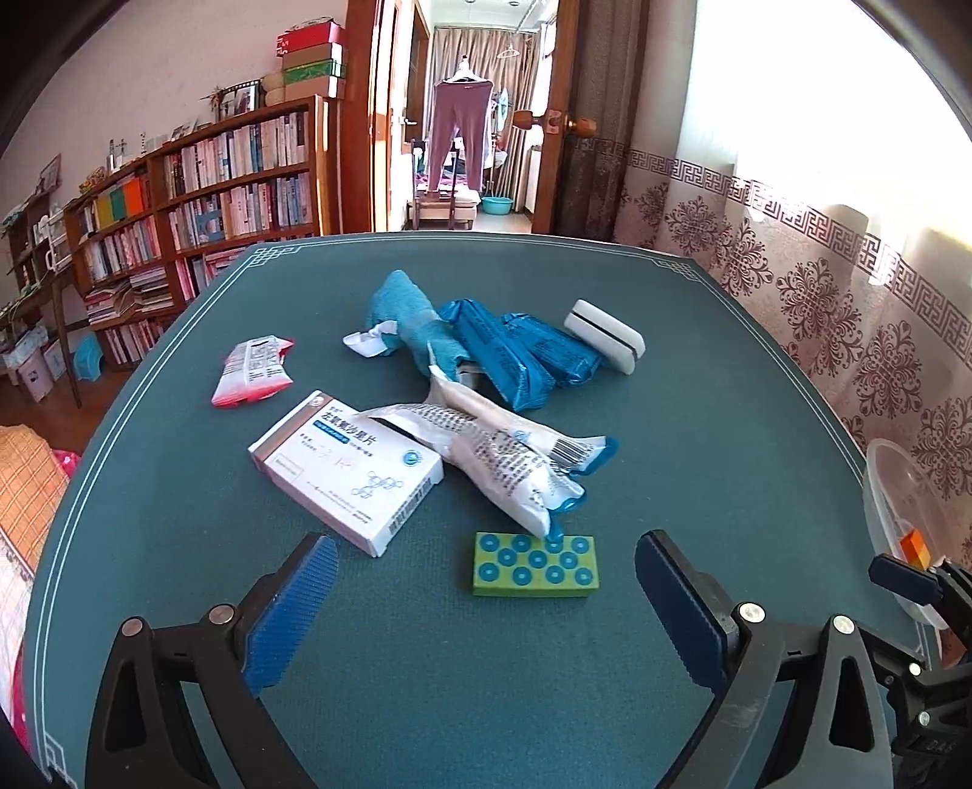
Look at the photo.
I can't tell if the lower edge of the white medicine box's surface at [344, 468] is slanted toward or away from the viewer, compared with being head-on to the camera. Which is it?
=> Toward
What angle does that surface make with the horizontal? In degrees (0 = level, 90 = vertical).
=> 1 deg
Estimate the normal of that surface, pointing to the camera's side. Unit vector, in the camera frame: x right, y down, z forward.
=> (0.09, -0.74, -0.67)
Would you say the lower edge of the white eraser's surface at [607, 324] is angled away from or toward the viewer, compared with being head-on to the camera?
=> Toward
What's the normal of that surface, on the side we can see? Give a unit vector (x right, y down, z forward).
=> (-0.43, -0.15, -0.89)
